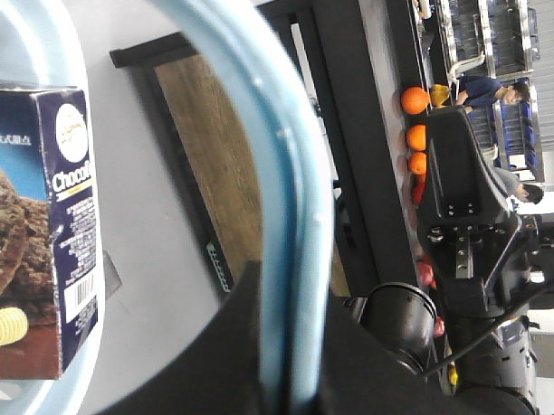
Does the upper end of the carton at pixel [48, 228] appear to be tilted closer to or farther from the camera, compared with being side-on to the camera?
Closer

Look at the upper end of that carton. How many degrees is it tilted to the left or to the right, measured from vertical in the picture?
Left by 1°

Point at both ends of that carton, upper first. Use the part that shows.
[46, 85] and [51, 379]

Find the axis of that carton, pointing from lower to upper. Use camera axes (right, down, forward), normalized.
[0.07, -0.97, -0.24]

